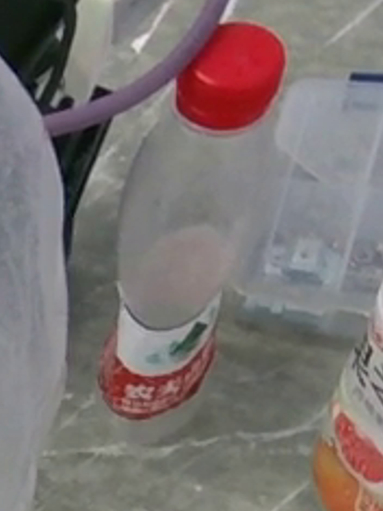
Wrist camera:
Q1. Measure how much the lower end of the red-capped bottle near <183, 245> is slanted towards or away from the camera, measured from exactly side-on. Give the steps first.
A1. Ends: lower <133, 441>; upper <239, 23>
Axis, upper to lower (right, down, forward): x=-0.15, y=0.68, z=0.72
Result: 48 degrees away.

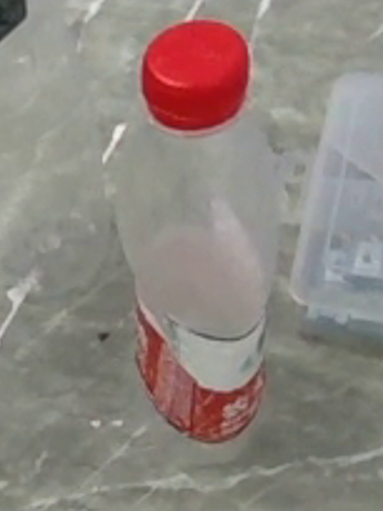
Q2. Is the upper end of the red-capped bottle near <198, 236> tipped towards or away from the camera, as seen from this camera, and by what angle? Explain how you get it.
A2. Ends: upper <195, 20>; lower <199, 442>
Axis, lower to upper (right, down, forward): x=-0.03, y=-0.73, z=-0.69
Result: 44 degrees towards.

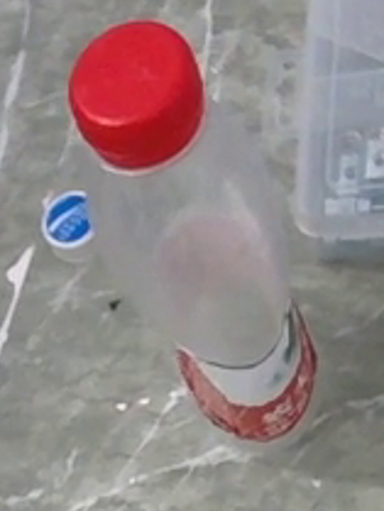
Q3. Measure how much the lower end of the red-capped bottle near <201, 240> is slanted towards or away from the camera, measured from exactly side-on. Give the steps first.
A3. Ends: lower <280, 441>; upper <116, 26>
Axis, upper to lower (right, down, forward): x=0.27, y=0.63, z=0.73
Result: 49 degrees away.

